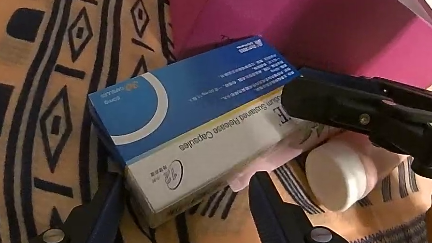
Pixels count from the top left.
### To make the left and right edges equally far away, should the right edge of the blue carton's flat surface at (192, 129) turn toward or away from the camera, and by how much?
Turn it 13° toward the camera

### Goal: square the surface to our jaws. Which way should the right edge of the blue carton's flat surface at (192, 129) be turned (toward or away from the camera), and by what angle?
Turn it 10° toward the camera

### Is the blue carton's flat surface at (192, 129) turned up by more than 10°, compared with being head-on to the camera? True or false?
True

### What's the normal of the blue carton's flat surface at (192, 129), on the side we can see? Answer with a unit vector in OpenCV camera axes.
[0.26, -0.49, -0.83]

